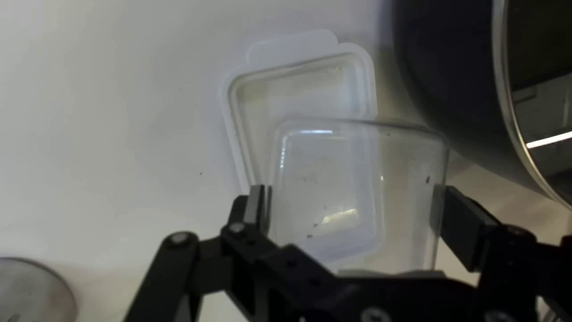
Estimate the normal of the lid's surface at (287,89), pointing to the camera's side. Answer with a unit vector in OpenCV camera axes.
(0.09, 0.27, -0.96)
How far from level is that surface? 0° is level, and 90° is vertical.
6 degrees
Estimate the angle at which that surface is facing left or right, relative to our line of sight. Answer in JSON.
{"direction": "right", "degrees": 5}
